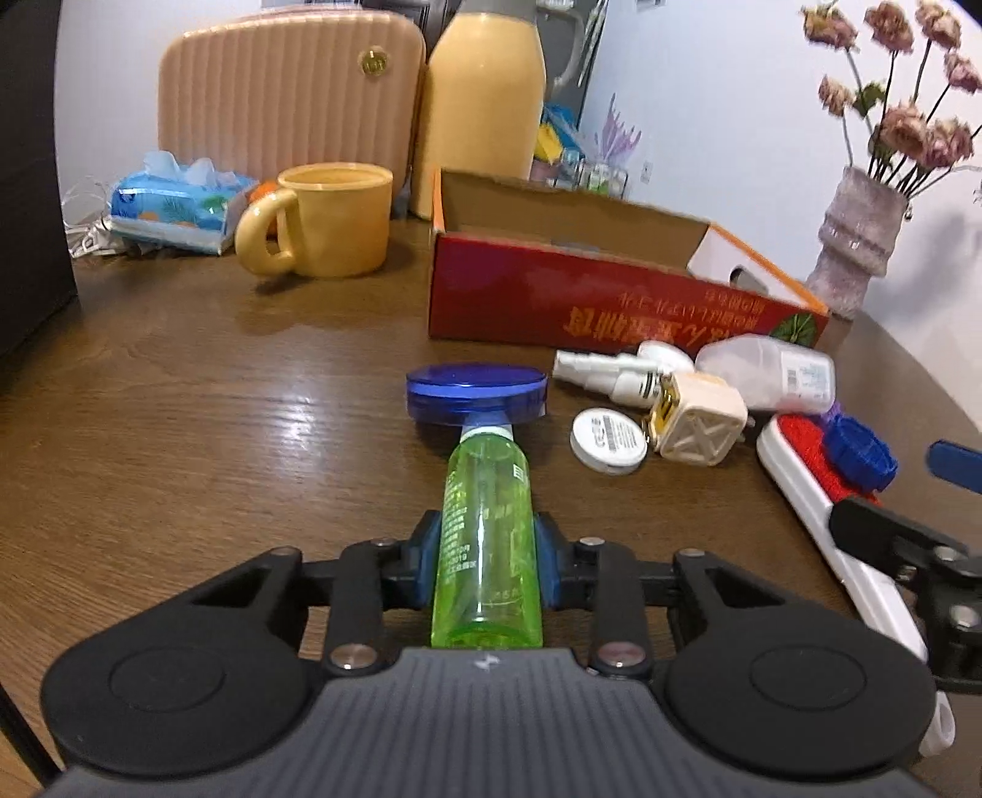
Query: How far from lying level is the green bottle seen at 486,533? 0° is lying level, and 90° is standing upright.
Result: 9 degrees
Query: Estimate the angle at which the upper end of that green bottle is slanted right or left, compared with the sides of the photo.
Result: 0 degrees
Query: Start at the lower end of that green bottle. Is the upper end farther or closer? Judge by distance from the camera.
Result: farther
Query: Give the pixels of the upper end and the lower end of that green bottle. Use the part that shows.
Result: 486,415 and 485,649
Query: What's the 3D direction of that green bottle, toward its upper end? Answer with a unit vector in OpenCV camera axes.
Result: (-0.01, -0.50, 0.87)
